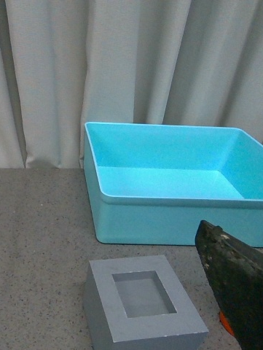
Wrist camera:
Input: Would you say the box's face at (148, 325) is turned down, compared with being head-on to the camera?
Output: No.
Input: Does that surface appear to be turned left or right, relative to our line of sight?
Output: Right.
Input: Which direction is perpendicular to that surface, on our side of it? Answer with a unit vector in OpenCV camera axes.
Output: [0.20, -0.83, -0.52]
